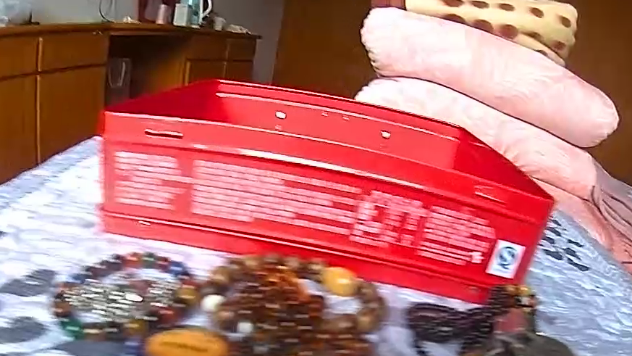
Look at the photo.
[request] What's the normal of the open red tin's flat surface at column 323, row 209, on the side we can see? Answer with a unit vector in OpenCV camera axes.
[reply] (-0.06, 0.26, -0.96)
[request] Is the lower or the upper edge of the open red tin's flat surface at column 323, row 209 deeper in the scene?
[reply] Lower
